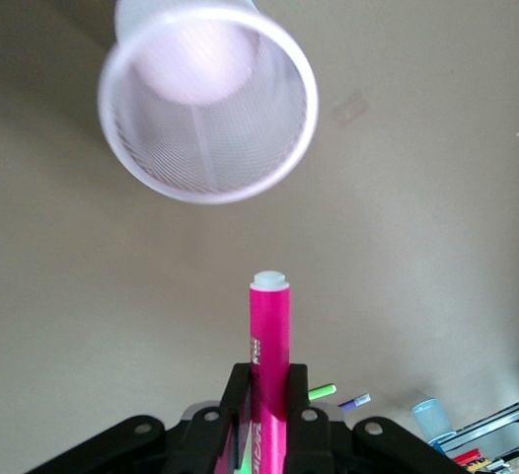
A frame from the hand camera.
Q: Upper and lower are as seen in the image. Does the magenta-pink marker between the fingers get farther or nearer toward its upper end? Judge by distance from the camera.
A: nearer
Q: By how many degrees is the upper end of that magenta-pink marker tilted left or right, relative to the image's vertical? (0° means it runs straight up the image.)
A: 0 degrees
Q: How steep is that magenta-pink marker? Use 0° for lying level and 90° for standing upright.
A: 39 degrees
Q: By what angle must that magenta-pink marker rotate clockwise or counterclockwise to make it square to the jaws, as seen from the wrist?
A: turn it 2 degrees counterclockwise
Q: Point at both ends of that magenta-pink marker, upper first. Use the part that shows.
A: (270, 271) and (269, 473)
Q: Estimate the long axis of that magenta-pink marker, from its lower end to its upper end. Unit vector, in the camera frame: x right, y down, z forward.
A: (0.00, -0.99, -0.11)
